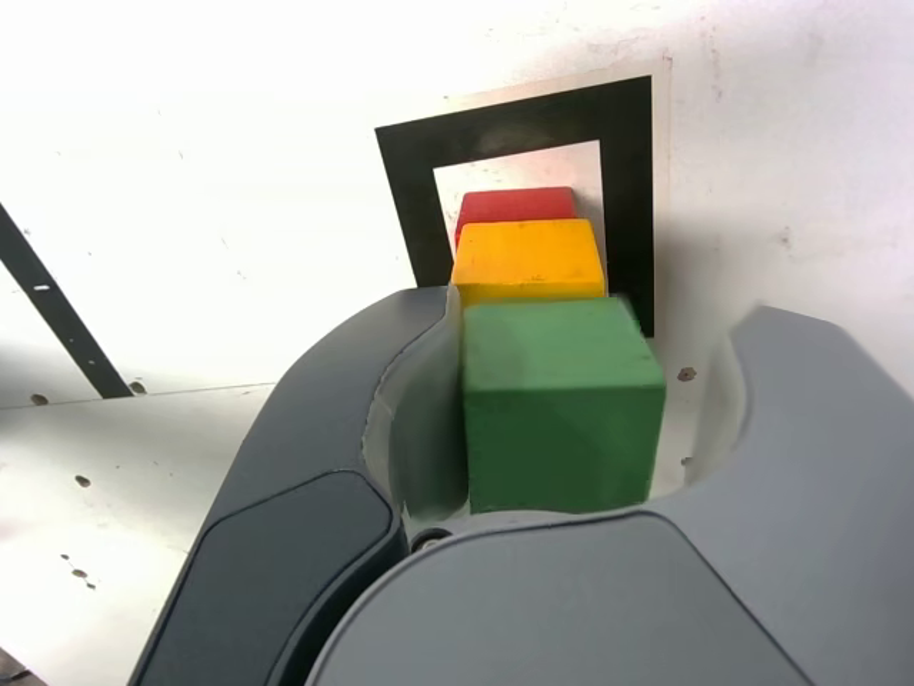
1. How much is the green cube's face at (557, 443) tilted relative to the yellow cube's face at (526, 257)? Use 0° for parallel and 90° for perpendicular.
78°
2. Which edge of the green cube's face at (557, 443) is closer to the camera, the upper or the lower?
Upper
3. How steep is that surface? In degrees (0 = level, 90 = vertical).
11°
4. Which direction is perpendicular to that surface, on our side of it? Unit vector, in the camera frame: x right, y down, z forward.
(-0.06, 0.42, -0.91)
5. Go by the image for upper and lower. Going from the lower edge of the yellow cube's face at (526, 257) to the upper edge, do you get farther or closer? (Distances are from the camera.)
Farther
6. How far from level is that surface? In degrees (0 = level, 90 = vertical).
88°
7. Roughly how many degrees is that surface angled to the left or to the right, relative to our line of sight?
Left by 2°
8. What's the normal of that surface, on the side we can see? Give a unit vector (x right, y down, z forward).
(-0.08, -0.80, -0.59)
